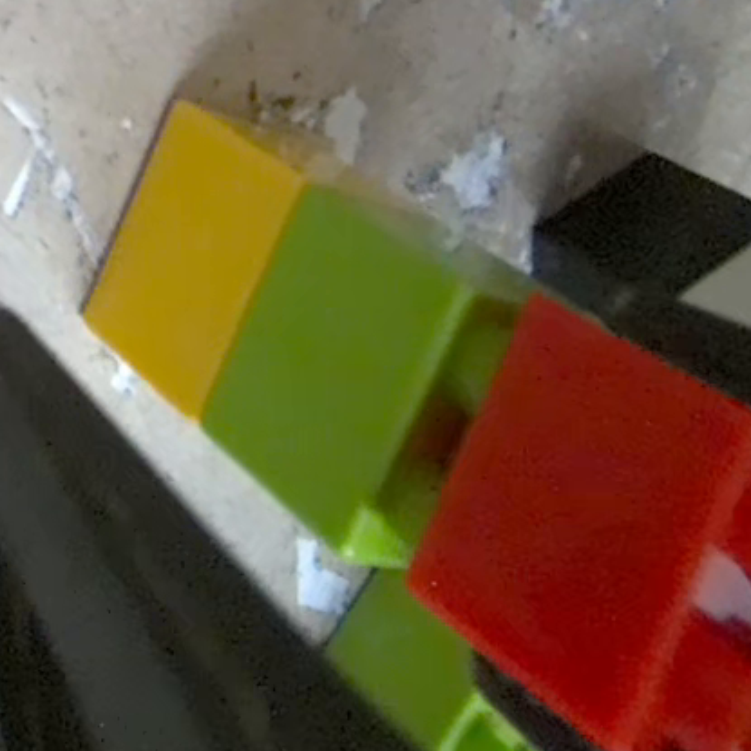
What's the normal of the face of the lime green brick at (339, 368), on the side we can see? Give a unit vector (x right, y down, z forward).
(-0.50, -0.06, -0.86)
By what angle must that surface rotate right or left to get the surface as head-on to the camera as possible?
turn it right by 31°
